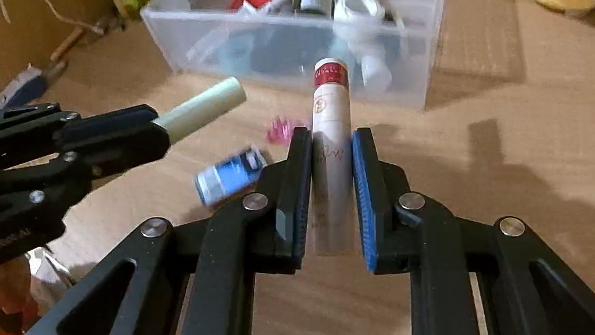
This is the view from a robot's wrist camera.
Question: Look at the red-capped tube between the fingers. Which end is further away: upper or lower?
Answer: Upper.

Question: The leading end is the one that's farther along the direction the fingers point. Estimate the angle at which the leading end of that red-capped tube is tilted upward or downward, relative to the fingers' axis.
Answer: Up by 33°.

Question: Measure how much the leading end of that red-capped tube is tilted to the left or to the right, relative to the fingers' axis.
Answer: Left by 1°.

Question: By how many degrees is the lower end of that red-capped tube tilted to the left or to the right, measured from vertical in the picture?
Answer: Right by 1°.

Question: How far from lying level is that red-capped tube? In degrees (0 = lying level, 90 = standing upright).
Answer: 8°.

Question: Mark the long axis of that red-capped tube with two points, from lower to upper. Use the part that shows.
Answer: <332, 256> and <330, 58>

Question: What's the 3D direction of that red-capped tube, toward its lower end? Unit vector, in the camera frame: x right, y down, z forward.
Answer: [-0.04, 0.92, -0.39]

